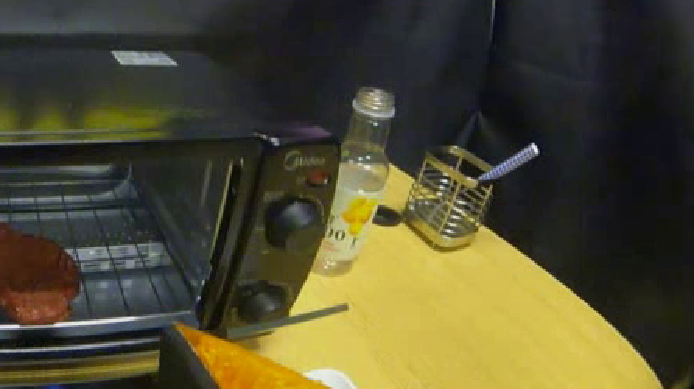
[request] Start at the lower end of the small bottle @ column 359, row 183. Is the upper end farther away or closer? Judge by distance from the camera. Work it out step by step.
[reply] Ends: upper column 375, row 87; lower column 333, row 276
Axis, lower to upper (right, down, forward): (0.19, -0.94, -0.29)
Result: Closer
